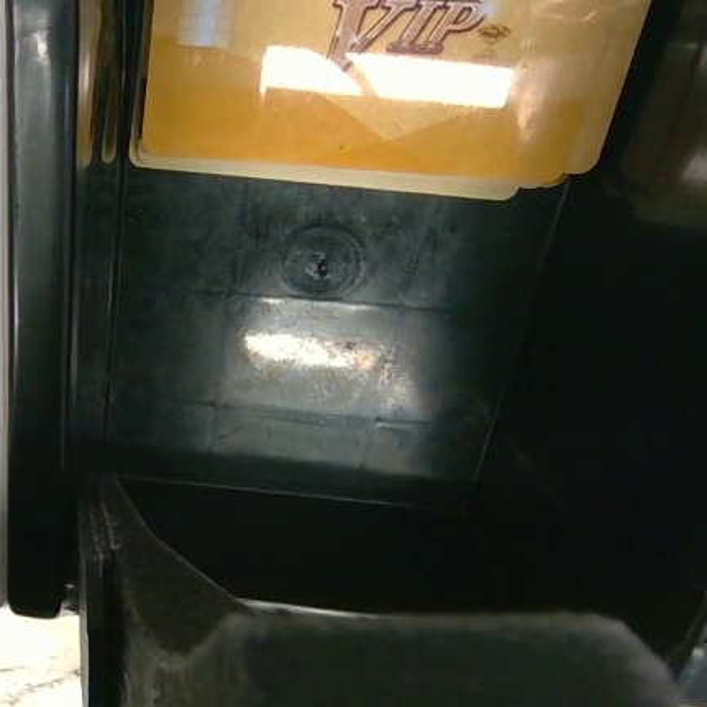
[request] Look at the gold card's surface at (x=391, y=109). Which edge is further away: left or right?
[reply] the right edge
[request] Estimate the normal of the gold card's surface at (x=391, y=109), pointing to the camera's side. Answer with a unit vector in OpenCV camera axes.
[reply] (0.25, 0.35, -0.90)
